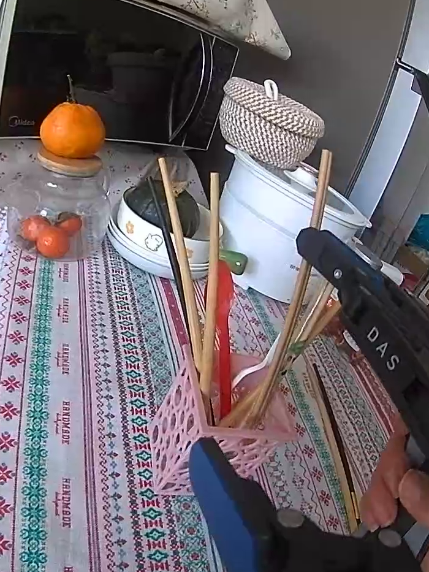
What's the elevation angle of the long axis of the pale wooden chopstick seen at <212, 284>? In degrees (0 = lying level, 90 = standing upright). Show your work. Ends: upper <214, 172>; lower <203, 395>
Axis, lower to upper (right, down, forward): [0.06, -0.94, -0.35]
Up: [0.41, -0.78, -0.47]
Result: 67 deg.
